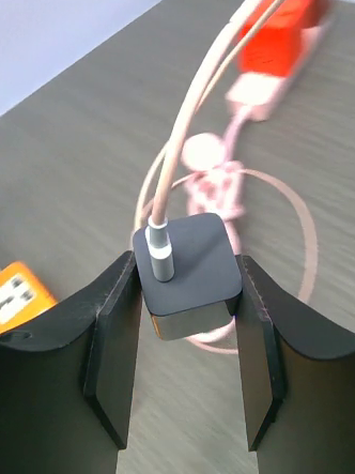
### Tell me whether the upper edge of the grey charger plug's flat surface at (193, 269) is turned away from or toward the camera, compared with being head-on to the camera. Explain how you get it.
Normal (right, down, forward): x=0.01, y=-0.54, z=-0.84
Result: Away

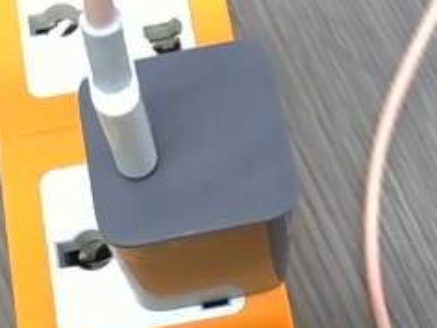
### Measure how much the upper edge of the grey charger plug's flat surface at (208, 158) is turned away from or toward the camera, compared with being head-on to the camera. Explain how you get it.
Normal (right, down, forward): x=-0.02, y=-0.43, z=-0.90
Result: Away by 26°

